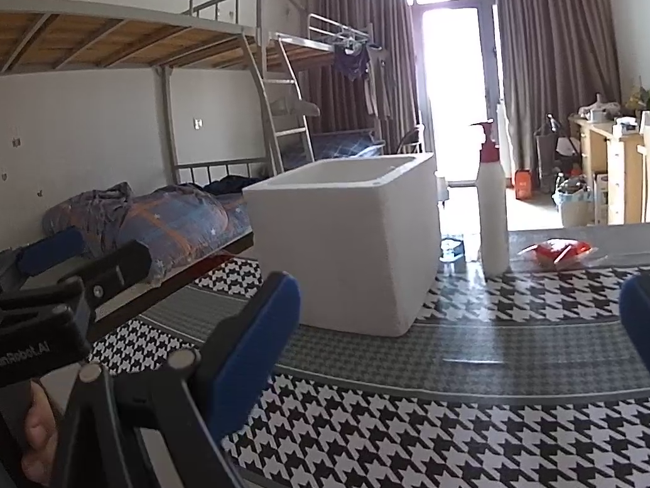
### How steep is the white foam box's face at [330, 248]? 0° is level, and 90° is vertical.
90 deg

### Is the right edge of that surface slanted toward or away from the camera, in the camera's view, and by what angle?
31 deg toward the camera

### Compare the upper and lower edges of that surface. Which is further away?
the lower edge

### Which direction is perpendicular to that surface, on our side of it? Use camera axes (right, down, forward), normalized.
x=-0.49, y=0.37, z=-0.79

